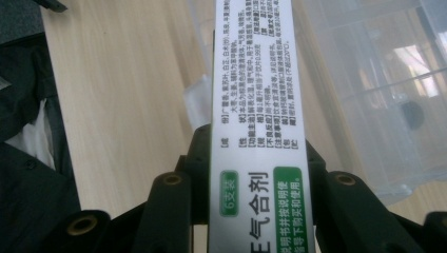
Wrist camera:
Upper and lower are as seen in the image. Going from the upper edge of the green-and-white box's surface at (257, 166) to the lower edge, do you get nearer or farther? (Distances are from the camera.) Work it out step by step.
Normal (right, down, forward): [0.03, -0.32, -0.95]
Result: Nearer
